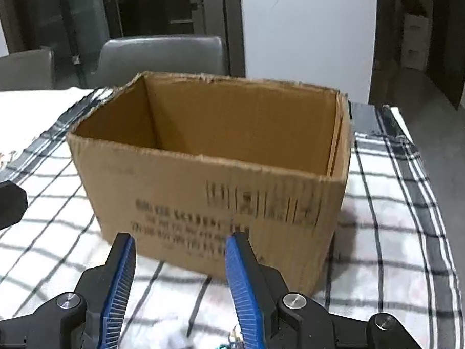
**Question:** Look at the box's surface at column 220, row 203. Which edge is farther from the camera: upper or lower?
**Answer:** The lower edge.

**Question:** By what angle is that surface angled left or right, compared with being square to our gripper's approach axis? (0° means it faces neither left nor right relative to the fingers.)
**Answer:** 27° left.

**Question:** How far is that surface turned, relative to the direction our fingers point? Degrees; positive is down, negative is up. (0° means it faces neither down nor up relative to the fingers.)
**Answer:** 24

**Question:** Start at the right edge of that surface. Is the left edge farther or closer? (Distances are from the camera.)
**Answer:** Farther.

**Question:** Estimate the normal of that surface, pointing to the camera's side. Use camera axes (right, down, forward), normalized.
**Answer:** (-0.30, 0.61, -0.73)

